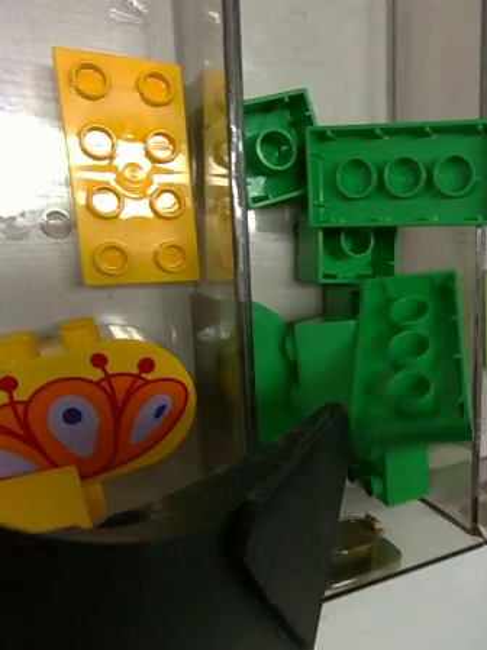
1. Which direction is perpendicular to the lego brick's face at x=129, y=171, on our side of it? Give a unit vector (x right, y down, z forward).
(0.24, 0.12, -0.96)
